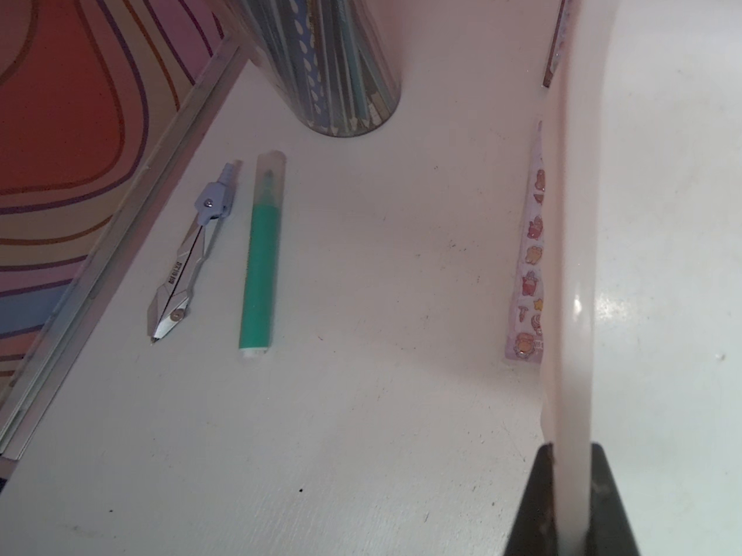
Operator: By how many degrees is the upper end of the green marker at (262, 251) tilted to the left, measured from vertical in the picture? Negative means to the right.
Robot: -5
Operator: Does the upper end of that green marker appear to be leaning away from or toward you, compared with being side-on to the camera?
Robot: away
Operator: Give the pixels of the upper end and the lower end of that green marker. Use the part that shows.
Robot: (271, 149) and (254, 356)
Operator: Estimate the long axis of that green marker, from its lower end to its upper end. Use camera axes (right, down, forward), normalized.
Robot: (0.00, -0.97, 0.23)
